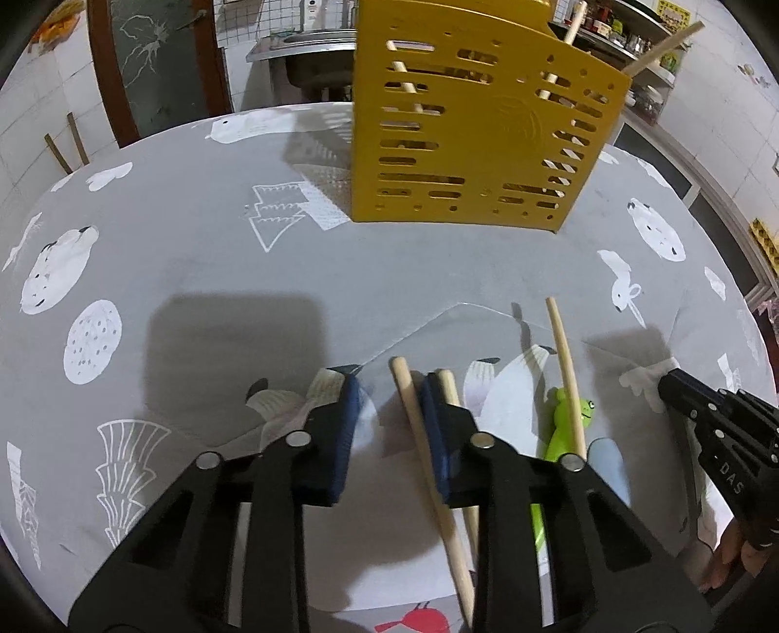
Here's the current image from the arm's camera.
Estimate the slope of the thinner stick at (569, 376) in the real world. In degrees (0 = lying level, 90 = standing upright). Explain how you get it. Ends: upper (549, 297); lower (580, 457)
Axis, lower to upper (right, down, forward): [0.04, -0.85, 0.53]
Up: [0.09, -0.47, -0.88]
Result: 3°
